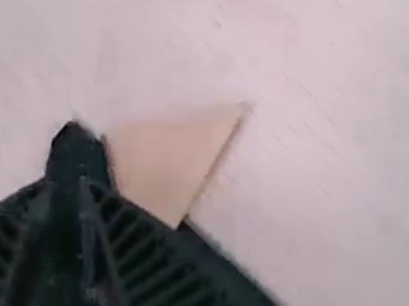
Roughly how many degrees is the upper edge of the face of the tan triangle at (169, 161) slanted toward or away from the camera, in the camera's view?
0°
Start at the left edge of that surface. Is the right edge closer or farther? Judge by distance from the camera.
farther
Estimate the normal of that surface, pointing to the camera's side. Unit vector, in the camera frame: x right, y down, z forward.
x=0.30, y=-0.02, z=-0.95
